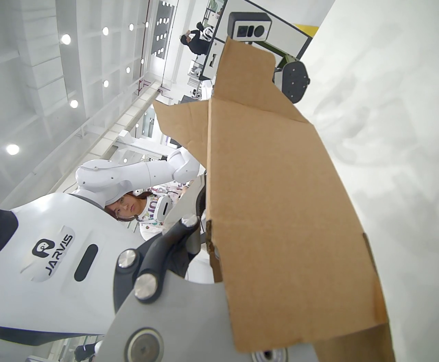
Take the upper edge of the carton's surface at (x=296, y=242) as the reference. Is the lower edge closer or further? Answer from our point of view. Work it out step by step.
Normal (right, down, forward): (0.07, -0.49, -0.87)
Result: closer
